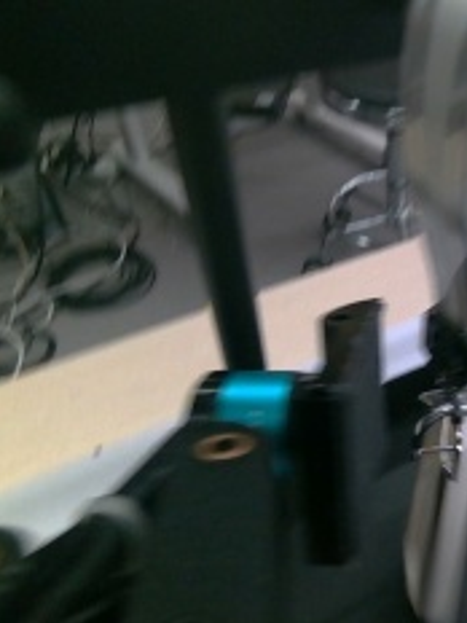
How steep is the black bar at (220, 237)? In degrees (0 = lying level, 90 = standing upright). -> 89°
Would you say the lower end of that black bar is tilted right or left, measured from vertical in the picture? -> Right
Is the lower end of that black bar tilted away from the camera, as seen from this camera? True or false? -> True
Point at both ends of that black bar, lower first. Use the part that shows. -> (248, 370) and (191, 92)
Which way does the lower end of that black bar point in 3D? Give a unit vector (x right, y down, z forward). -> (0.15, 0.73, 0.67)
